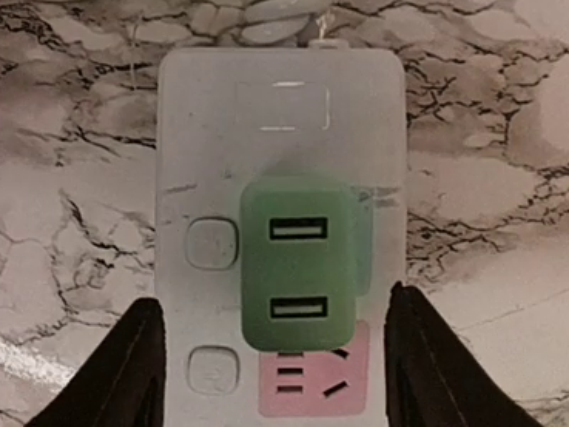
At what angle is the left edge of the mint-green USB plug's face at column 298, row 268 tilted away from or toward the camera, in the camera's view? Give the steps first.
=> Normal (right, down, forward): x=0.02, y=0.07, z=-1.00
Result: toward the camera by 3 degrees
